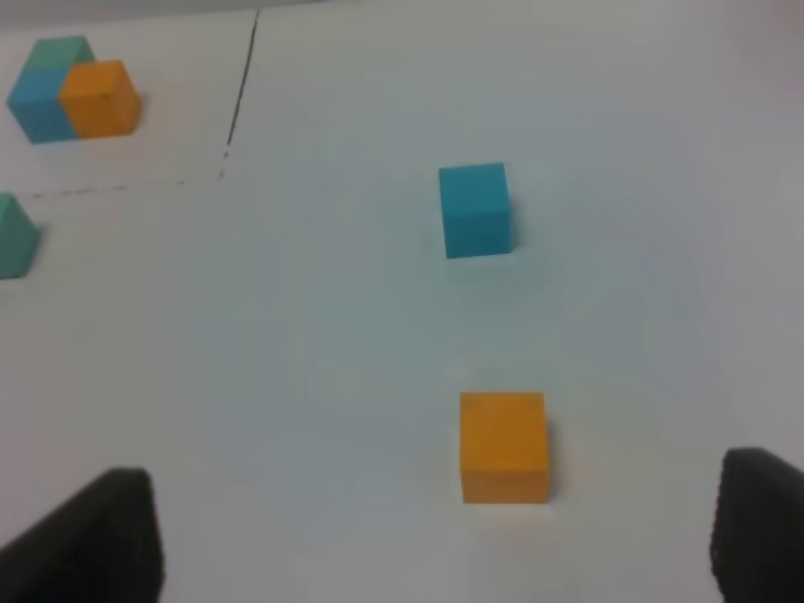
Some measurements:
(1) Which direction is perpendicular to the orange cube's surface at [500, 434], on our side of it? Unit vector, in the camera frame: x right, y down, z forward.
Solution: (-0.10, -0.59, -0.80)
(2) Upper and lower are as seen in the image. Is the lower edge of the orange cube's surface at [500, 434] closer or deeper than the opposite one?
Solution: closer
